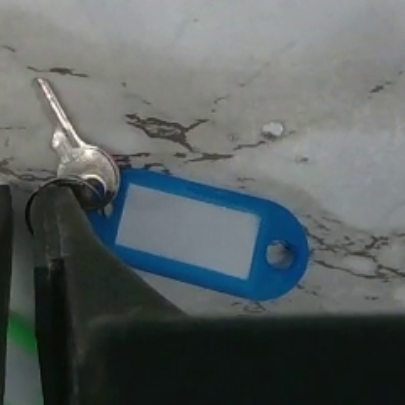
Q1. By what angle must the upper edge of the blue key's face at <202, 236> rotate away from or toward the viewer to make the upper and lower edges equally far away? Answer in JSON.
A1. {"turn": "away", "degrees": 10}

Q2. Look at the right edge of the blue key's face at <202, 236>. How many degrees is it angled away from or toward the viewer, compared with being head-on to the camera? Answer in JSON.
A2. {"direction": "away", "degrees": 7}

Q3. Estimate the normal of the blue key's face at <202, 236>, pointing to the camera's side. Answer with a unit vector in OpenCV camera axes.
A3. x=0.11, y=0.12, z=-0.99

